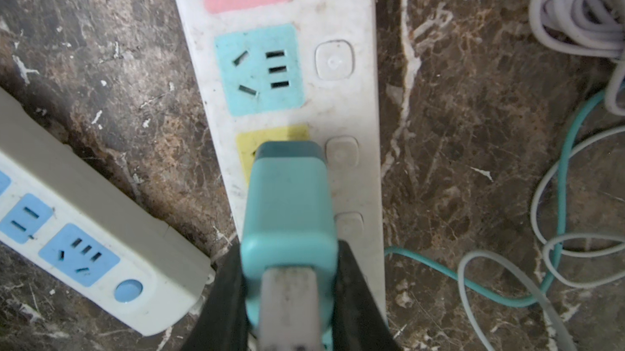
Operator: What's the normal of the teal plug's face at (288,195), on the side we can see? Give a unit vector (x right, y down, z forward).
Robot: (0.01, -0.75, -0.66)
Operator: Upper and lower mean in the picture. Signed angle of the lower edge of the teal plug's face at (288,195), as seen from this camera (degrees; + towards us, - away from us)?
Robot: 45
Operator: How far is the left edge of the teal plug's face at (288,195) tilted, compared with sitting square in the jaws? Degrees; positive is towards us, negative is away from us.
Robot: -2
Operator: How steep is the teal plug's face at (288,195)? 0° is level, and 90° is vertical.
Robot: 84°
